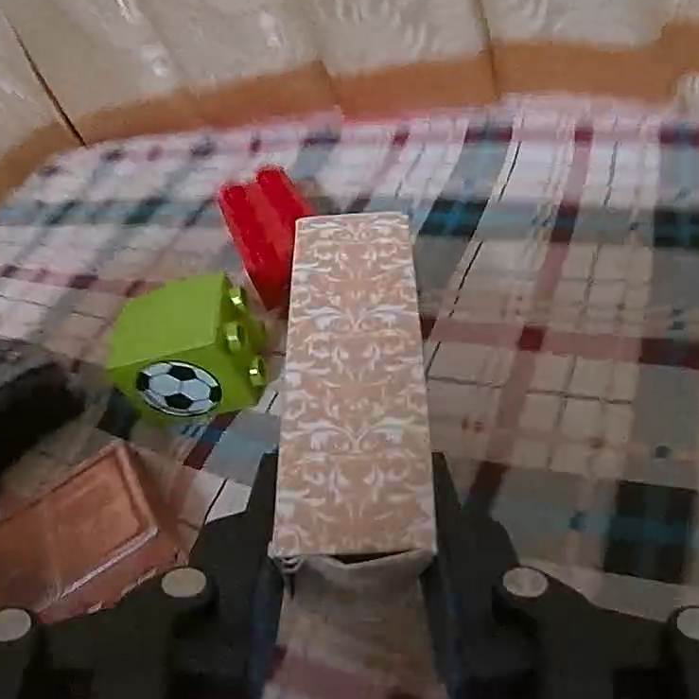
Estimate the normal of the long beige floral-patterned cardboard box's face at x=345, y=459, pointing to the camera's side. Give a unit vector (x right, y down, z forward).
(-0.15, -0.63, -0.76)

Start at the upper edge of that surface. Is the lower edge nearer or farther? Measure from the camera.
nearer

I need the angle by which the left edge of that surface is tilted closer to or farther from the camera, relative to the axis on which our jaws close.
9° farther

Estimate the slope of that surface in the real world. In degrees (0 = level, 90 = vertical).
8°

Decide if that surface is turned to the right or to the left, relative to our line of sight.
left

